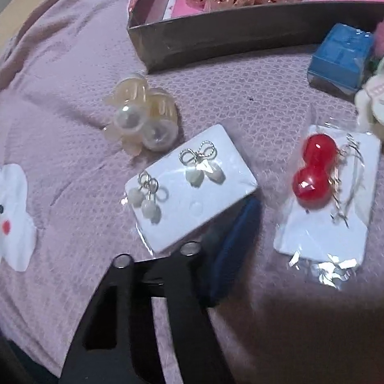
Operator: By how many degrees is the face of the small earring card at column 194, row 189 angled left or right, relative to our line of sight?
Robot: left by 18°
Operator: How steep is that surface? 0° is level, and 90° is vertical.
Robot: 10°
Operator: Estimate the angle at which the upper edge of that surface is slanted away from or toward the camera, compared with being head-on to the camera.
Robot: away from the camera by 8°
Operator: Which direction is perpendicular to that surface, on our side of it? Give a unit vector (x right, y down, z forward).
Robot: x=-0.31, y=-0.13, z=-0.94
